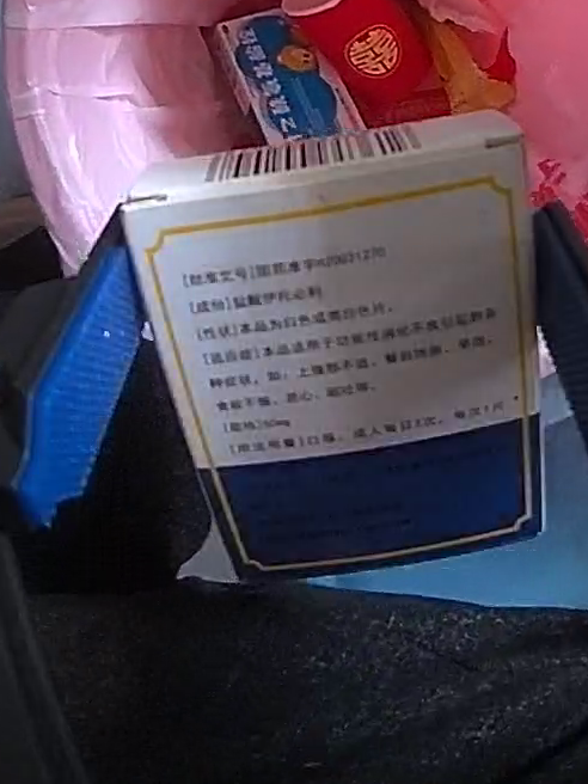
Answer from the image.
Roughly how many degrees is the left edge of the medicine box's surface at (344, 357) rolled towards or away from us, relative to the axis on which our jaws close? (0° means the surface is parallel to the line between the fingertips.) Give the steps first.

Normal (right, down, forward): x=0.00, y=0.55, z=-0.84
Line between the fingertips: x=1.00, y=0.02, z=-0.05
Result: 3° towards us.

